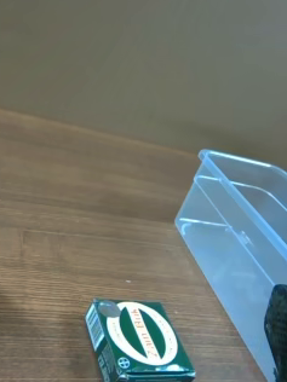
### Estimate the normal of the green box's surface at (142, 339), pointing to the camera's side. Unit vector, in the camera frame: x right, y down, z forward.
x=0.37, y=-0.82, z=-0.44

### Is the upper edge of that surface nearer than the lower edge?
No.

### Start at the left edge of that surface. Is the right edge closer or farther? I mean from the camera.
Farther.

